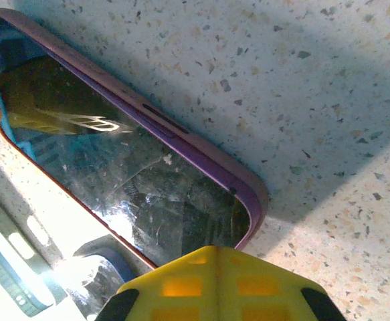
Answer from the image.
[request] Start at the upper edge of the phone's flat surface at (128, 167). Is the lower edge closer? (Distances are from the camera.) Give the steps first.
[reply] Normal (right, down, forward): [-0.46, 0.28, -0.84]
Result: No
